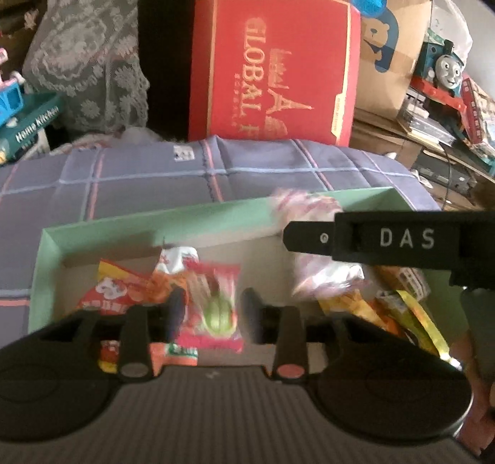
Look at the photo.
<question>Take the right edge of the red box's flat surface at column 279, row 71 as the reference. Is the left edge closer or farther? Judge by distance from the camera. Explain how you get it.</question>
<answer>Normal (right, down, forward): [0.13, 0.52, -0.84]
Result: Closer</answer>
